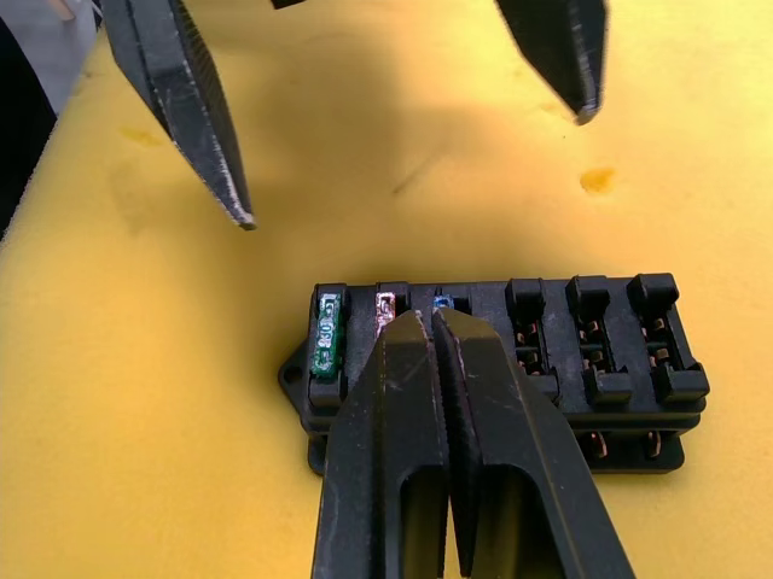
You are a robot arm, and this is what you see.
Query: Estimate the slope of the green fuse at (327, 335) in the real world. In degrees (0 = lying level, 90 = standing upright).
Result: 11°
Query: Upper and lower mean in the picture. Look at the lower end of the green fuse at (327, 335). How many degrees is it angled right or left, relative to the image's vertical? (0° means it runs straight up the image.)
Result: 5° left
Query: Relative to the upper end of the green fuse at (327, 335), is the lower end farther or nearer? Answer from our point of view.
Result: Nearer
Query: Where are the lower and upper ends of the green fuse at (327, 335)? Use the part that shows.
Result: (324, 377) and (331, 294)
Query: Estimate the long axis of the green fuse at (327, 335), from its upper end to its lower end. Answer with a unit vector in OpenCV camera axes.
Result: [0.00, 0.79, -0.61]
